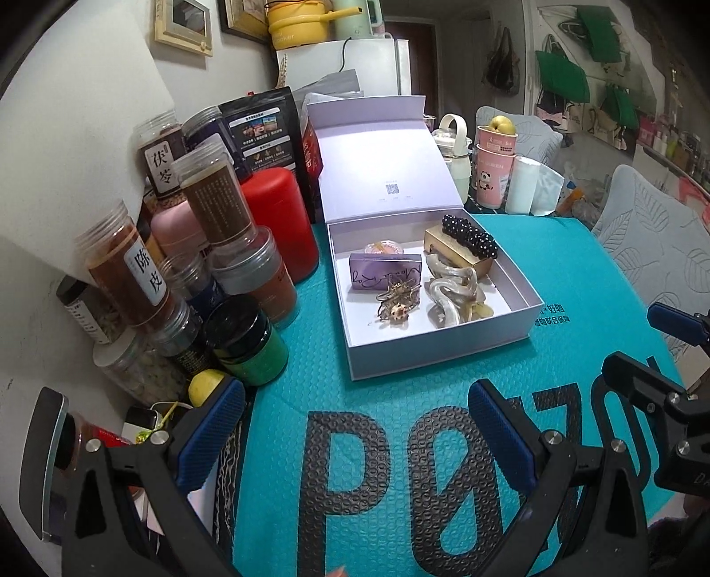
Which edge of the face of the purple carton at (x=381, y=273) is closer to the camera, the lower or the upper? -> upper
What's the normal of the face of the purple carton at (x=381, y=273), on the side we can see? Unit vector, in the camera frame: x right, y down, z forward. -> (-0.12, 0.70, -0.70)
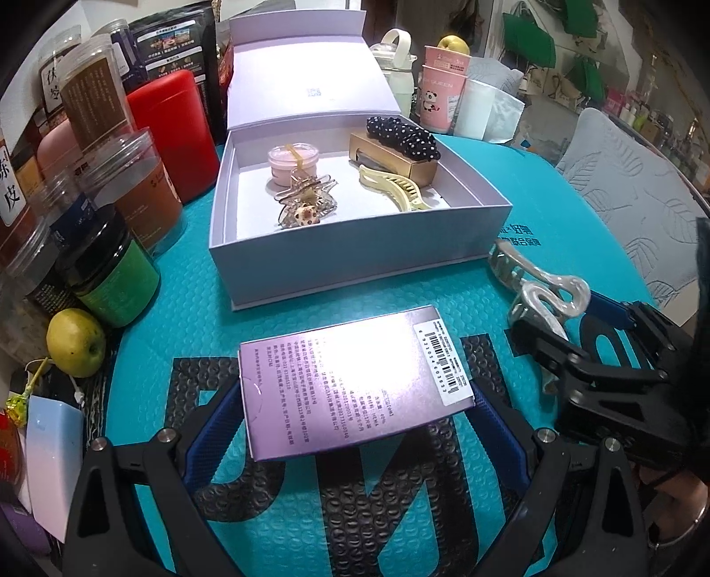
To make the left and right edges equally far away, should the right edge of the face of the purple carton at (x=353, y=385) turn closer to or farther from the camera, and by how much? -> turn it 2 deg closer to the camera
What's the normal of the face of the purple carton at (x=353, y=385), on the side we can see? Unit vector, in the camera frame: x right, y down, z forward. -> (0.04, -0.54, -0.84)
